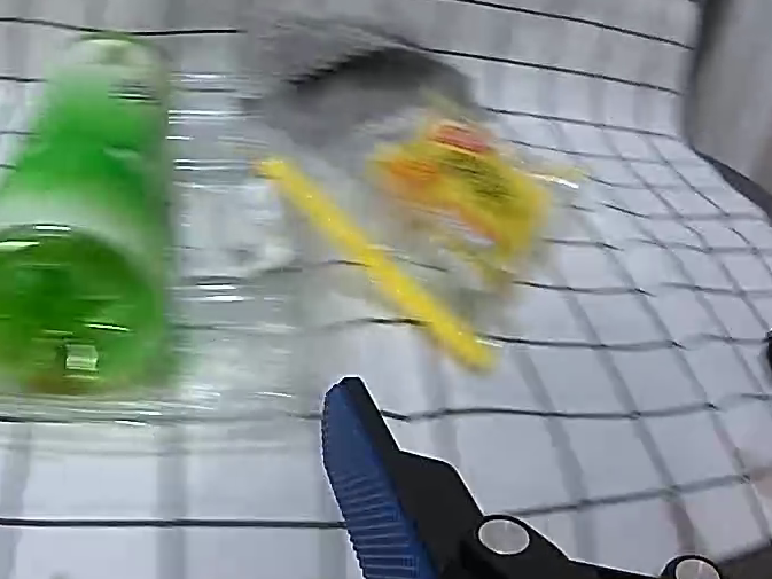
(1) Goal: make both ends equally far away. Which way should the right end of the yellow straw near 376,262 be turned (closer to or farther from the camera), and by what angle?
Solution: 0 degrees.
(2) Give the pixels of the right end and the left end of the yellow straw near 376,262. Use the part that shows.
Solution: 487,370 and 261,157
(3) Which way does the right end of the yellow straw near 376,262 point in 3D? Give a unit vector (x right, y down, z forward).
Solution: [0.73, 0.68, 0.03]
